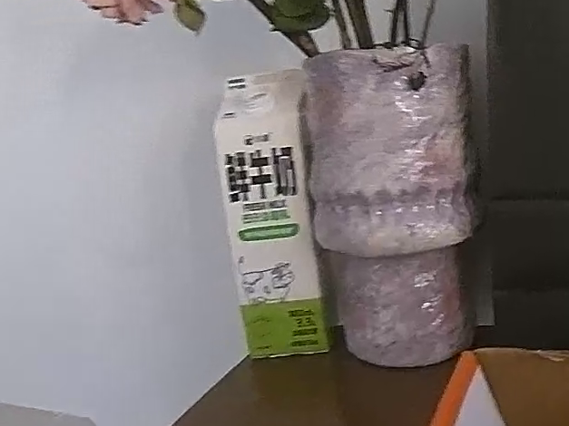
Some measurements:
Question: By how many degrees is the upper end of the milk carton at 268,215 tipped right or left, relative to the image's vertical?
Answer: 8° left

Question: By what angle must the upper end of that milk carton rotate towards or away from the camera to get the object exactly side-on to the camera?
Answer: turn it 9° away from the camera

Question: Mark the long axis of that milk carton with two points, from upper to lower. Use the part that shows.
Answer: 253,74 and 291,357

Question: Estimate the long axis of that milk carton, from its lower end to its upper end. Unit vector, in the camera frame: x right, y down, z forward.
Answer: [-0.14, -0.98, -0.15]

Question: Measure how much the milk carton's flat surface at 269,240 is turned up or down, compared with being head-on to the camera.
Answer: 14° down

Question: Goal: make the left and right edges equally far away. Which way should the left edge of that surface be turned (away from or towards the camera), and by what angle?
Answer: turn it 15° towards the camera

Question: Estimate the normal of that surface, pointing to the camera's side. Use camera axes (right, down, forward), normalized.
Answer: [-0.24, 0.19, -0.95]

